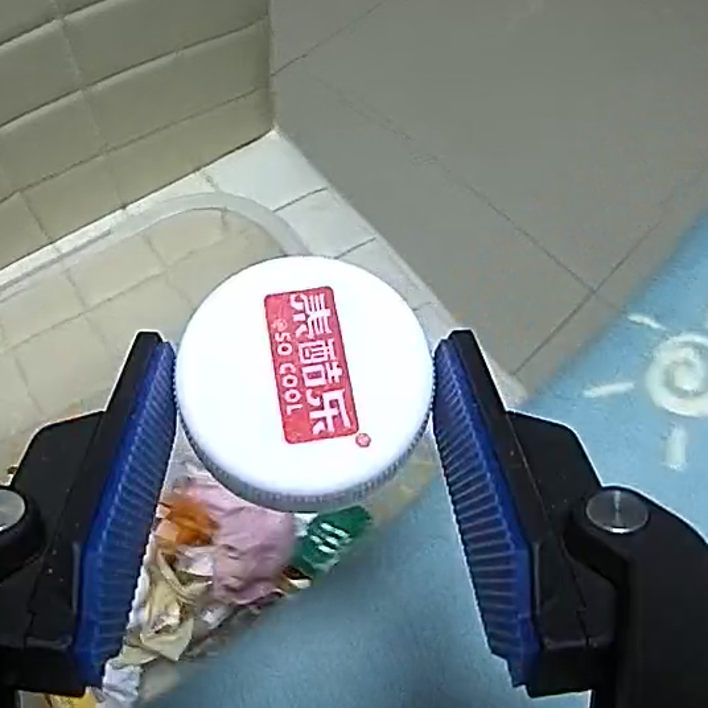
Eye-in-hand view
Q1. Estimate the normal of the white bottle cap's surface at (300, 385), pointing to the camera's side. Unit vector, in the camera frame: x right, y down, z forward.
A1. [0.04, -0.37, -0.93]

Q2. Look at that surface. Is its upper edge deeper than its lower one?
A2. yes

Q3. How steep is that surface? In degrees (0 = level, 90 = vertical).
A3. 2°

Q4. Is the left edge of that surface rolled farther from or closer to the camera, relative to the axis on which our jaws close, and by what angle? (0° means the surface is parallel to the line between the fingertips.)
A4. 1° farther from the camera

